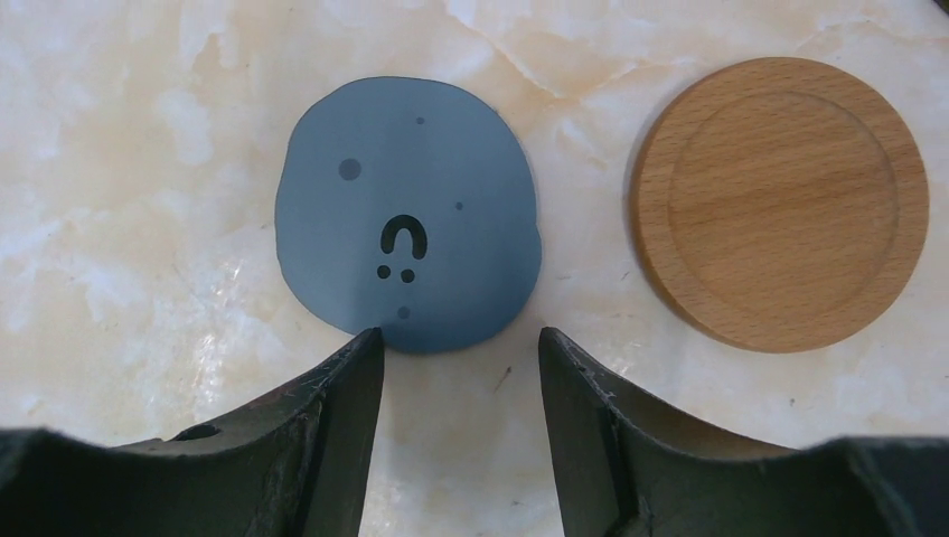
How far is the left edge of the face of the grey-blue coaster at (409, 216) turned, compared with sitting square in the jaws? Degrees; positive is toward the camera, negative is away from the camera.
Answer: -2
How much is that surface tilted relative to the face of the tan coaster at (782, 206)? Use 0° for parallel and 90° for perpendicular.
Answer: 1°.
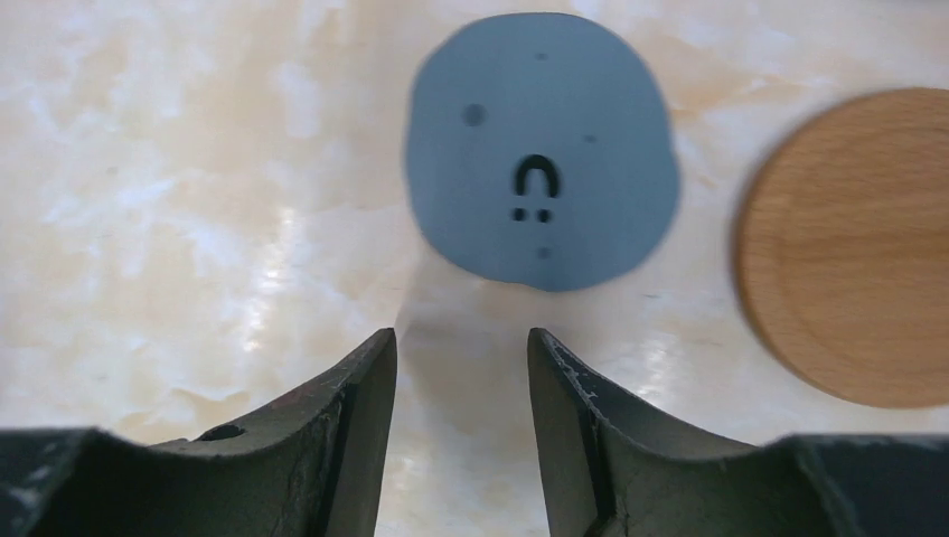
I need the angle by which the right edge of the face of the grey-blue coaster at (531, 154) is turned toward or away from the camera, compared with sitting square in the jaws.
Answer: 7° toward the camera.
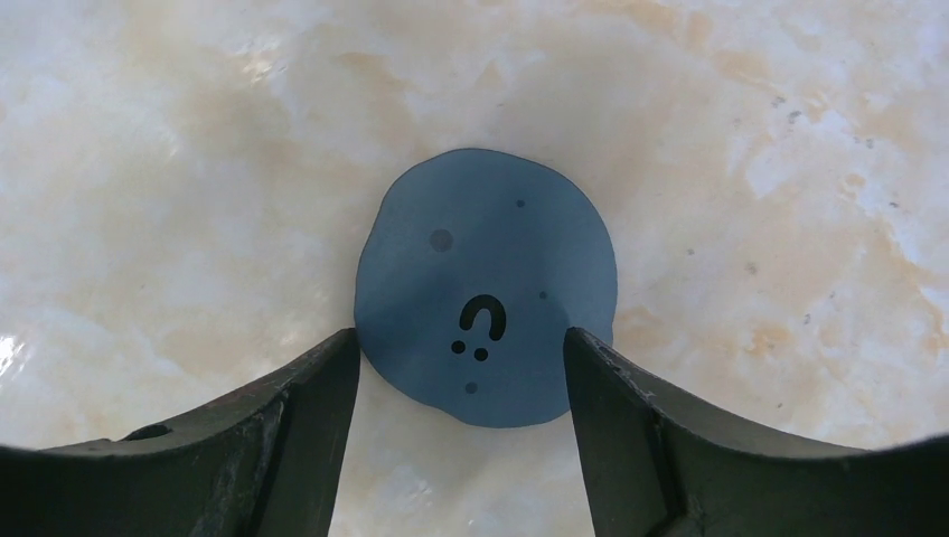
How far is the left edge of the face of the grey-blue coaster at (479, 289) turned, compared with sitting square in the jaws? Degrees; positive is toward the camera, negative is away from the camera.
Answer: 4
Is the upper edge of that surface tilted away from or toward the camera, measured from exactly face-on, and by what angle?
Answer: 8° toward the camera.
